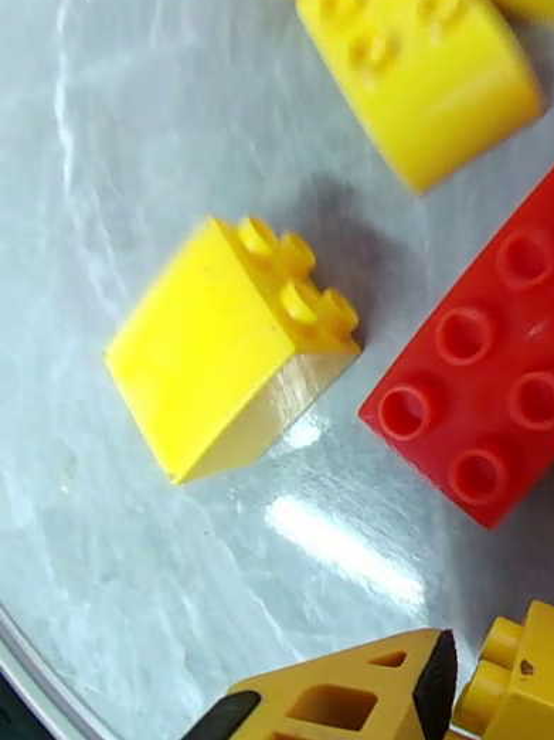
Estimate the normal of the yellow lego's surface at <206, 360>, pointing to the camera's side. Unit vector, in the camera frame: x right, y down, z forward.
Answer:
x=-0.48, y=0.01, z=-0.88
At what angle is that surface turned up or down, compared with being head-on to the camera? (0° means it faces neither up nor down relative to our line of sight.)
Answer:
0°
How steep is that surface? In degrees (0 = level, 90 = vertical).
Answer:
1°
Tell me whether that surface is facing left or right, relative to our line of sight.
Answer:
left
